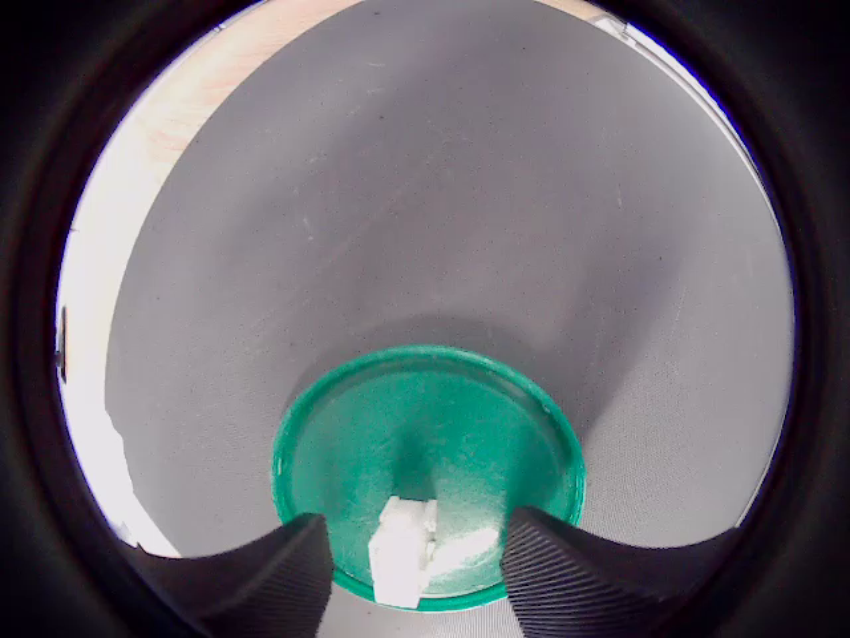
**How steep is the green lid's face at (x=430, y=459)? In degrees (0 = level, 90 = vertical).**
1°.

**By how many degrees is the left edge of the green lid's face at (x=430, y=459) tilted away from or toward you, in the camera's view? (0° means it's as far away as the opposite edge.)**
5° away.

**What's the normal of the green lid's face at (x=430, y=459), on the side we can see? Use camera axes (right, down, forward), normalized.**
(-0.10, -0.04, -0.99)

